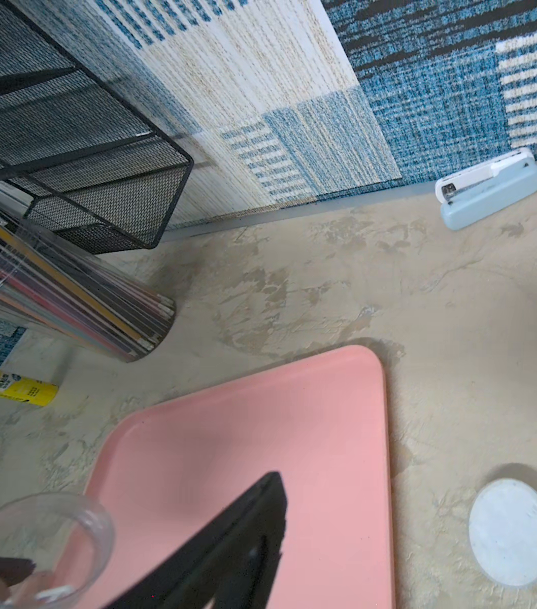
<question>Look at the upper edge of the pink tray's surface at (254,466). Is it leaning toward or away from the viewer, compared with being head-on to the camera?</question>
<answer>Away.</answer>
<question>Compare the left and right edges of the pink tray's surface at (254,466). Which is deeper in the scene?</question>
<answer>Left.</answer>
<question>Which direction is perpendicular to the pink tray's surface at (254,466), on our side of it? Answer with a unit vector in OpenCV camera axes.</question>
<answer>(-0.63, -0.49, -0.60)</answer>
